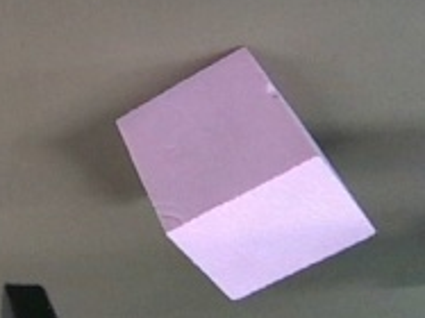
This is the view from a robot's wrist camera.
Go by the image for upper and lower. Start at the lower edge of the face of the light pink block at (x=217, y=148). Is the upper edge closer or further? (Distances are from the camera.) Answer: Further.
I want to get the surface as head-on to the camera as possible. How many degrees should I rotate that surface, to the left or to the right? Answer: Turn it to the right by 26°.
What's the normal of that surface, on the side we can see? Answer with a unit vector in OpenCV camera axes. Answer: x=-0.38, y=-0.49, z=-0.78
